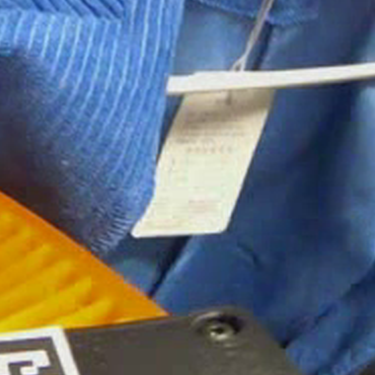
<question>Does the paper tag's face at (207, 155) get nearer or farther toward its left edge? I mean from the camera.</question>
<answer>nearer</answer>
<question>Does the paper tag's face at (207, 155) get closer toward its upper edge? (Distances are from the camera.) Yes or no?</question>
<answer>yes</answer>
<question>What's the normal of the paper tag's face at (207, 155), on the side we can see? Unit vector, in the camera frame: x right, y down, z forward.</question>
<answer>(0.45, 0.61, -0.65)</answer>
